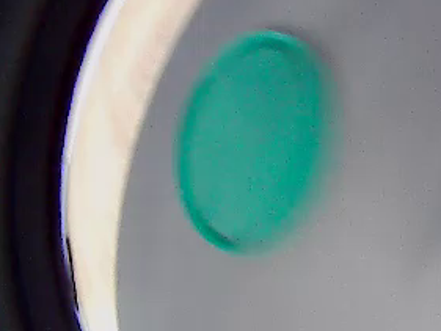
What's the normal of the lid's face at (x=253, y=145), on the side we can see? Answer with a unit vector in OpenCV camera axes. [-0.62, -0.13, -0.78]
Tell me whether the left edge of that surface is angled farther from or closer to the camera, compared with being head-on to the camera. Farther.
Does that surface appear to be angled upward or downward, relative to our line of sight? Up.
